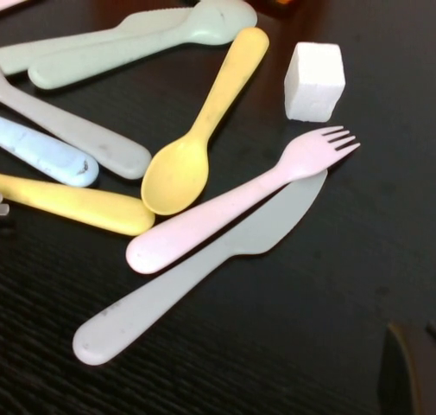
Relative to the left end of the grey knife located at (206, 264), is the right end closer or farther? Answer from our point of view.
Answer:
farther
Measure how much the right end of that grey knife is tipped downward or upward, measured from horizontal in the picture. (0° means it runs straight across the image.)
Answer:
34 degrees up
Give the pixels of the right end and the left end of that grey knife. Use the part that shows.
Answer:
(331, 178) and (75, 353)
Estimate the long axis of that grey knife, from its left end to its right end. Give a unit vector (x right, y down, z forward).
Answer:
(0.78, -0.50, 0.38)
